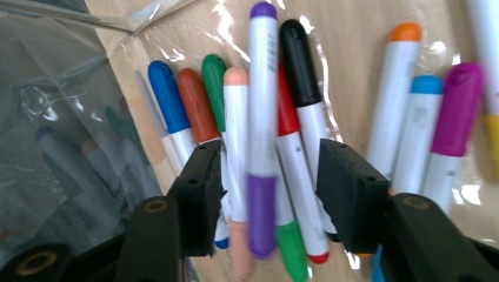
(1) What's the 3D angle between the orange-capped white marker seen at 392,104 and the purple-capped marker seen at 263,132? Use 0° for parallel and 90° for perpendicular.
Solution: 9 deg.
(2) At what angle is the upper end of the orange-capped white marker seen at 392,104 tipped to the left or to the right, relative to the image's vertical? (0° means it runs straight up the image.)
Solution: Right by 13 deg.
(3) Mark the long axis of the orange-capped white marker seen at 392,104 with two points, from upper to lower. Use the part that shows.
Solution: 410,22 and 375,176
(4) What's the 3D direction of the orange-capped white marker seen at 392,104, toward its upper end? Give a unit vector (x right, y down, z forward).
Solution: [0.08, -0.96, -0.26]
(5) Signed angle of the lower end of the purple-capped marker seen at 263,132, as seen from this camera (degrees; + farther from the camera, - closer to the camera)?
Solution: 6
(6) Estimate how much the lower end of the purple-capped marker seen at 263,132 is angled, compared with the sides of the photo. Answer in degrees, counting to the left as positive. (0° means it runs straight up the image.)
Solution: 1
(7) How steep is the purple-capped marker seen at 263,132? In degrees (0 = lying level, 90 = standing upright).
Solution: 7 deg.
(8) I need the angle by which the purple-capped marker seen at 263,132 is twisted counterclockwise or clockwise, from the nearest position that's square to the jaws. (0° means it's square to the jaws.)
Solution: 0 deg.
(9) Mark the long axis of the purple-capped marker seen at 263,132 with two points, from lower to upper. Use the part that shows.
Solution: 260,258 and 265,2
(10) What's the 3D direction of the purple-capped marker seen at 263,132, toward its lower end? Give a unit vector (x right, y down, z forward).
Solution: [-0.01, 0.99, 0.12]
